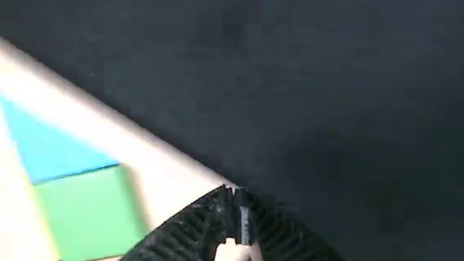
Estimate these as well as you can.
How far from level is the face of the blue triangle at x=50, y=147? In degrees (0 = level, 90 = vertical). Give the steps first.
Normal (right, down, forward): (-0.09, 0.23, -0.97)
Up: (-0.07, 0.27, -0.96)
Result: 2 degrees
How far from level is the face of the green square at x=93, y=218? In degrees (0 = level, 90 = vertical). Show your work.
Normal (right, down, forward): (-0.08, 0.26, -0.96)
Up: (-0.07, 0.27, -0.96)
Result: 1 degree
